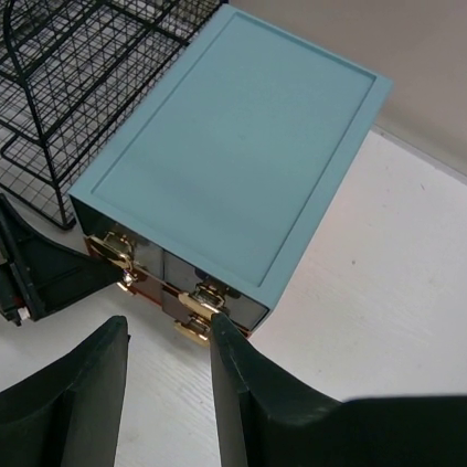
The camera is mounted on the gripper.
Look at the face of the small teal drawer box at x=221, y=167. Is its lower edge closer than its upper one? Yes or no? Yes.
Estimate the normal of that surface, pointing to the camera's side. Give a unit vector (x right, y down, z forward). [0.15, -0.44, -0.89]
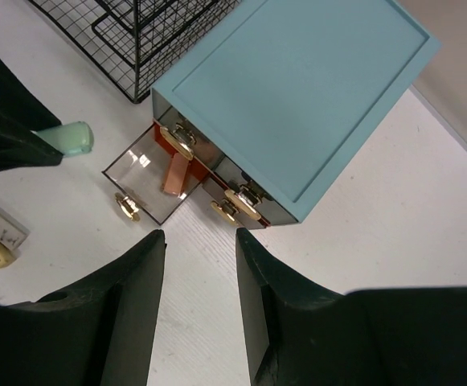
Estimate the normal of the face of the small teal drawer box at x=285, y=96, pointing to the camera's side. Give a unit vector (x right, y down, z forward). [0.22, -0.14, -0.97]
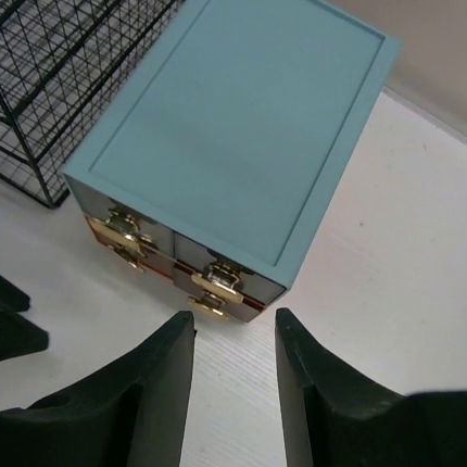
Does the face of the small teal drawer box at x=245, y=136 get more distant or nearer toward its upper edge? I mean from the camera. More distant.
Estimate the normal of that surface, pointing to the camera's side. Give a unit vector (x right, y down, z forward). [0.13, -0.33, -0.93]
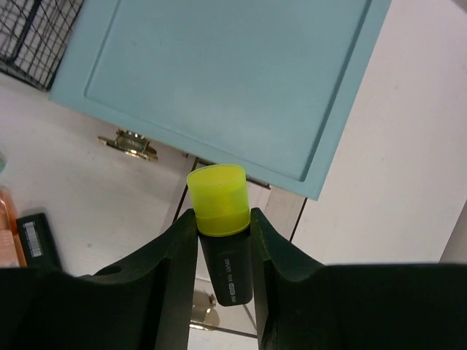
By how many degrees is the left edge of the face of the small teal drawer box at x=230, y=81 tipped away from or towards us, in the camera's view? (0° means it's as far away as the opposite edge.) Towards by 14 degrees.
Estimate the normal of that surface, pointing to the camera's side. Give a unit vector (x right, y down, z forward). [0.25, 0.09, -0.96]
